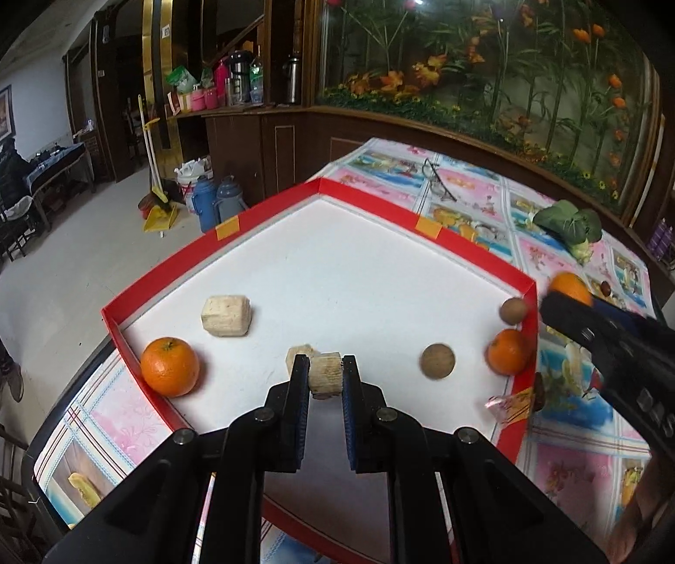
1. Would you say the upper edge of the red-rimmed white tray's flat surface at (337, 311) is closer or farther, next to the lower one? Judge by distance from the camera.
farther
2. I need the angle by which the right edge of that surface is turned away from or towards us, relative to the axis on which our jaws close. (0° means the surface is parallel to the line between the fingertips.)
4° away from us
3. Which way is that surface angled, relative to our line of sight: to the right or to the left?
to the right
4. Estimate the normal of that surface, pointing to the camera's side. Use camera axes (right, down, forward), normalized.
x=0.11, y=-0.71, z=-0.70
